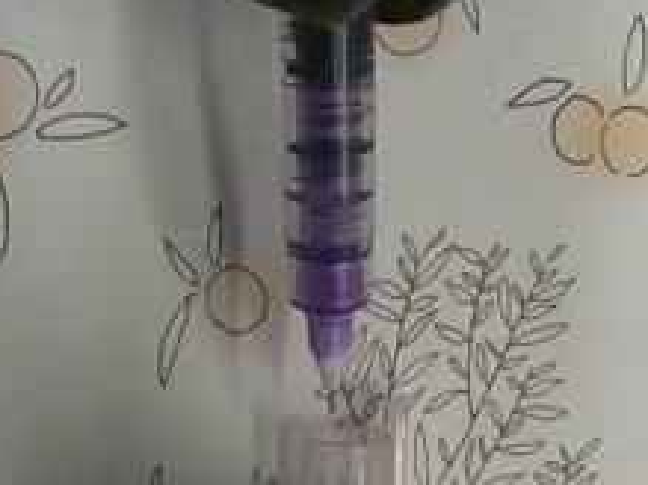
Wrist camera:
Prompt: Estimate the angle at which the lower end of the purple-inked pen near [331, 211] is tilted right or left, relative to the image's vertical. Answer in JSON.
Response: {"direction": "none", "degrees": 0}

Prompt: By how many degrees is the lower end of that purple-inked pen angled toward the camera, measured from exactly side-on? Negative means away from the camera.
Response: -18

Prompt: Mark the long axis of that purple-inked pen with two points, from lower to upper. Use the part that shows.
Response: [330, 394] and [333, 19]

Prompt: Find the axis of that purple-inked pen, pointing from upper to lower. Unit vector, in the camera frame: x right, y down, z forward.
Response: [-0.01, 0.94, 0.33]

